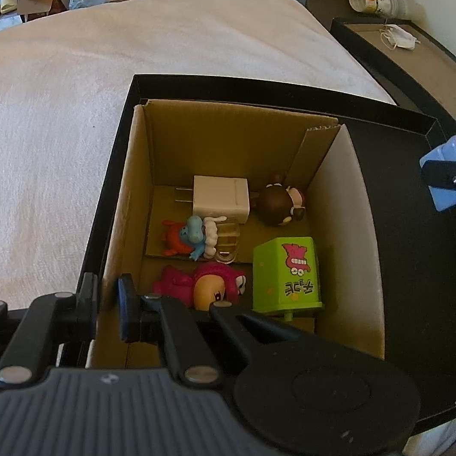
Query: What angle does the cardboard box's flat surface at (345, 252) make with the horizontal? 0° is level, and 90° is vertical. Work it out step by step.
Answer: Normal (right, down, forward): (-0.97, -0.08, -0.21)
Up: (0.16, -0.44, -0.88)
Result: 86°.
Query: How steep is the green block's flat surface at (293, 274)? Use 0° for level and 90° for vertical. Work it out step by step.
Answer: Normal (right, down, forward): (0.16, -0.38, -0.91)
Up: (0.16, -0.44, -0.88)
Result: 4°.
